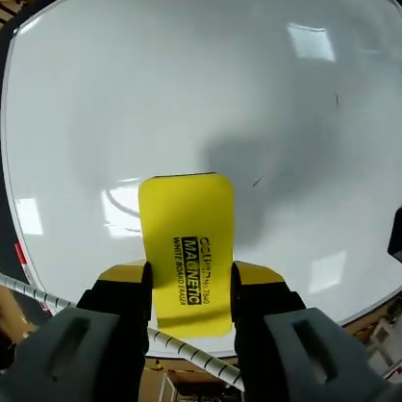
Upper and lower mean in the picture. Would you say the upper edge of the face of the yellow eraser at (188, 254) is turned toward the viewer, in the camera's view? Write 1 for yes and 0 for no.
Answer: 1
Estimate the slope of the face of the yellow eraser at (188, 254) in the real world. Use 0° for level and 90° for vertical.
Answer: 7 degrees
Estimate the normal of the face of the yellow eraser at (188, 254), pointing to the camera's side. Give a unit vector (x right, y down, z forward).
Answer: x=0.02, y=0.12, z=-0.99
